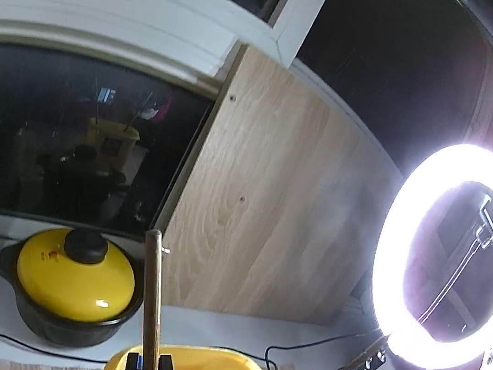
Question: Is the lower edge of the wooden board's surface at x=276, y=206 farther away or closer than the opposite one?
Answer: farther away

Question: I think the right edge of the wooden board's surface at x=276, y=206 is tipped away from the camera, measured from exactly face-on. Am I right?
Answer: yes

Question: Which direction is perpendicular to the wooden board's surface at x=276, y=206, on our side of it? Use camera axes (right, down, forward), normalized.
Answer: (0.49, 0.33, -0.81)

